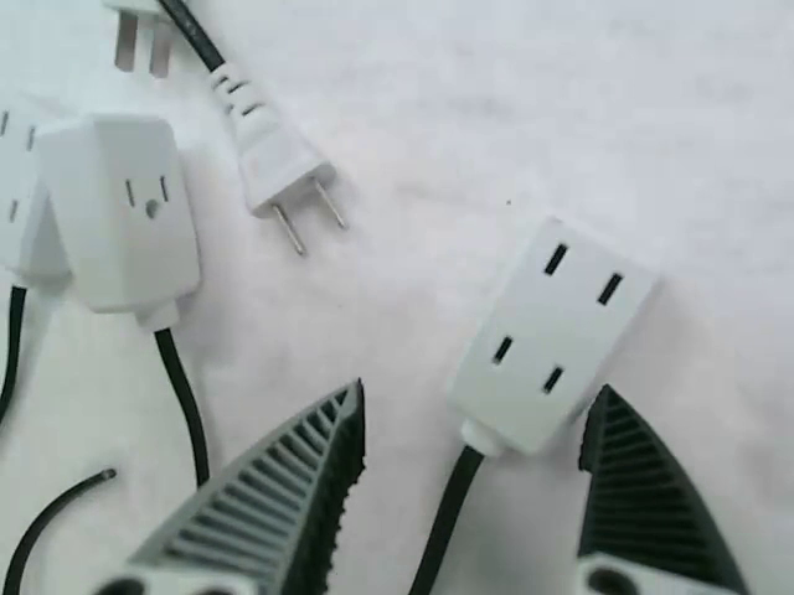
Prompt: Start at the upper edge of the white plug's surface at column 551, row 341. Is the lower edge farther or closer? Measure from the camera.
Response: Farther.

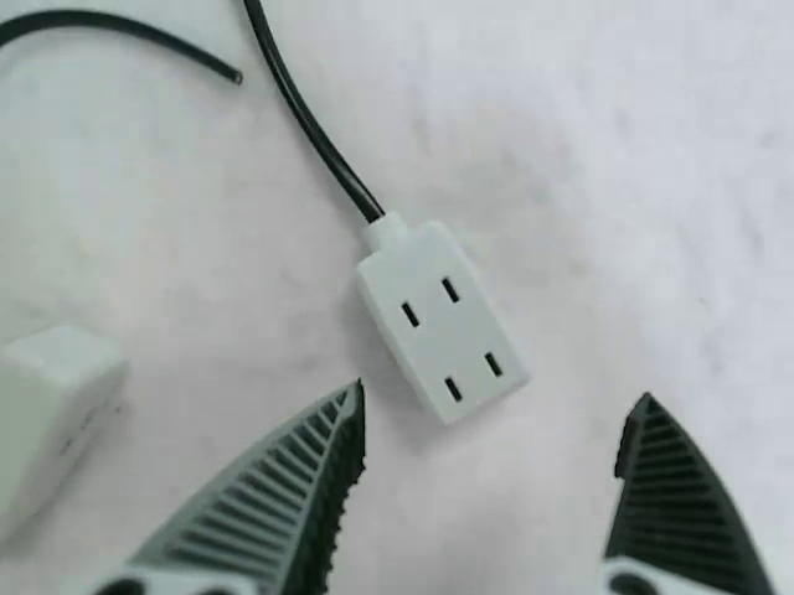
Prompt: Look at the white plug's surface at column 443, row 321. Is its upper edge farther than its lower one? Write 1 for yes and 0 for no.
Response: 0

